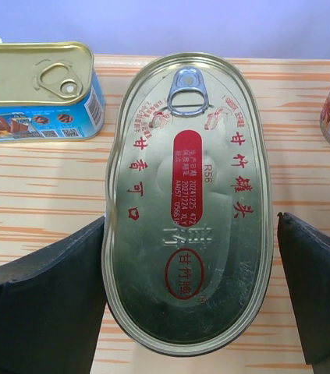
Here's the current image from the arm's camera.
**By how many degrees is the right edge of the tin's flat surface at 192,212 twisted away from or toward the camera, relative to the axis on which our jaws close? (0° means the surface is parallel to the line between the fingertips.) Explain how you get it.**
Normal (right, down, forward): [-0.16, -0.29, -0.94]
Line between the fingertips: [0.99, 0.00, -0.11]
Result: 3° toward

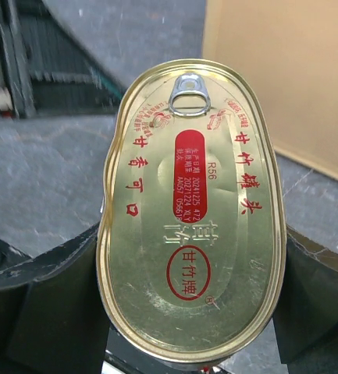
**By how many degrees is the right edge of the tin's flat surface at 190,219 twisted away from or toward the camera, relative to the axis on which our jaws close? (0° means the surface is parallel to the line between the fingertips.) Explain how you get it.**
Normal (right, down, forward): [-0.06, -0.49, -0.87]
Line between the fingertips: [1.00, 0.00, -0.08]
Result: 0°

